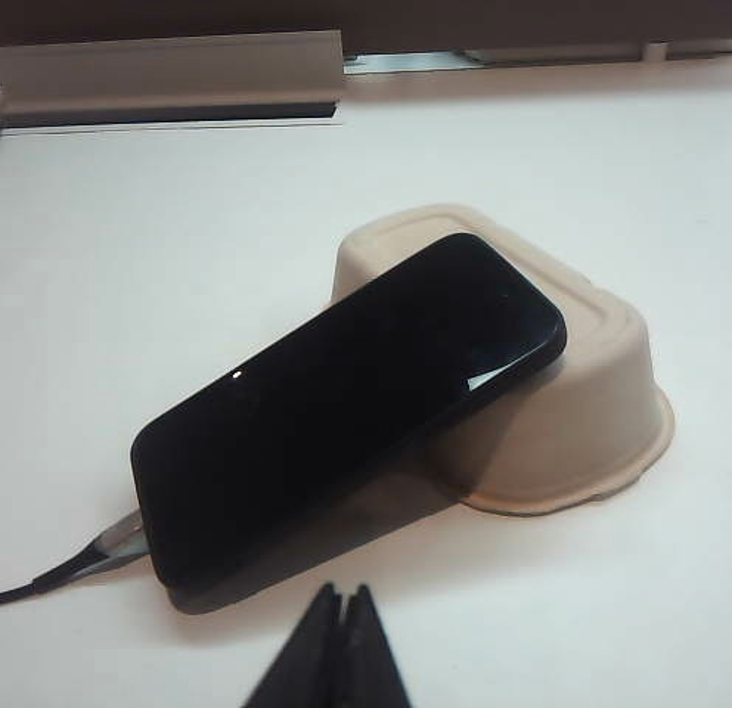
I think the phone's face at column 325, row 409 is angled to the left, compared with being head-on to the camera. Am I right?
yes
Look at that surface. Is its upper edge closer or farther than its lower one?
farther
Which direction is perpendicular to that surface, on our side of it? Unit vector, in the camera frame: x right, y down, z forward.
x=-0.37, y=-0.58, z=-0.73
